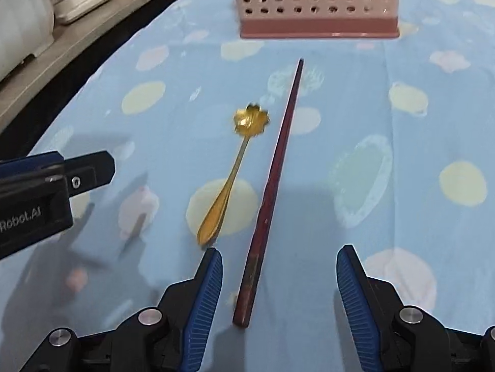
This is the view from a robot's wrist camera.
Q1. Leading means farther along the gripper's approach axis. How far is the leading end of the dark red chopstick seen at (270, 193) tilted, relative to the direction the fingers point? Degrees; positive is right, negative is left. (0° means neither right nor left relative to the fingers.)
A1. 12

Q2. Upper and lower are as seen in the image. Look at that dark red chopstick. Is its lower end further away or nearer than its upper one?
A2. nearer

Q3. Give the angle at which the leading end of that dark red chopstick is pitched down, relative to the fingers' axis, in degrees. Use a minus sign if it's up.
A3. -37

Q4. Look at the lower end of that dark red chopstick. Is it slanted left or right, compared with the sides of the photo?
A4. left

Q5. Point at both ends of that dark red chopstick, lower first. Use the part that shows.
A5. (239, 327) and (301, 59)

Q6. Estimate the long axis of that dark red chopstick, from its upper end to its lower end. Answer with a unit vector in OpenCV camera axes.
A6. [-0.23, 0.79, -0.57]

